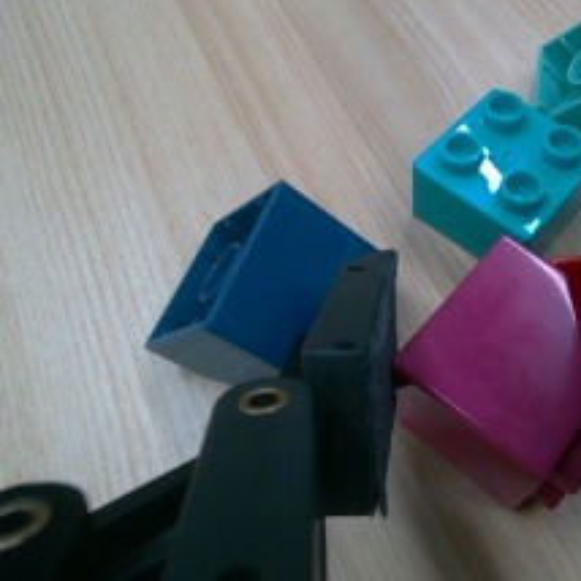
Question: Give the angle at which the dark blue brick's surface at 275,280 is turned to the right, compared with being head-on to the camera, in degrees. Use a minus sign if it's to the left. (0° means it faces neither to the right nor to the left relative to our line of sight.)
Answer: 26

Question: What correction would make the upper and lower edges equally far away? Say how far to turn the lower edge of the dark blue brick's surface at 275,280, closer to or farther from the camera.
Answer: Turn it farther from the camera by 12°

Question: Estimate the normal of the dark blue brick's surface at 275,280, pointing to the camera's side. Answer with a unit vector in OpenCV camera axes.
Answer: x=0.46, y=-0.17, z=-0.87

